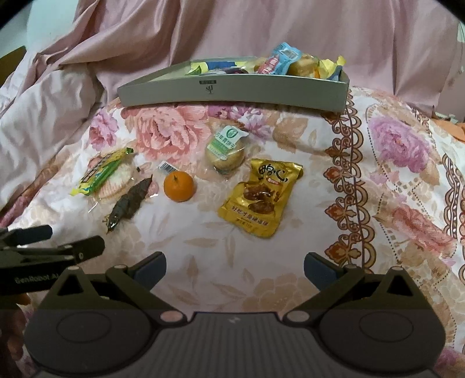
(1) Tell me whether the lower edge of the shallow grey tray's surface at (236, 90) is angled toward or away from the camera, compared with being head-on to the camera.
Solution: Away from the camera.
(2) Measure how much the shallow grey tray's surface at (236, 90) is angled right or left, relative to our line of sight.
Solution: Left by 21°.
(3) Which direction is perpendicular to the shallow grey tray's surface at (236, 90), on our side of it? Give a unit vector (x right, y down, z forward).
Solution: [-0.35, 0.73, -0.59]
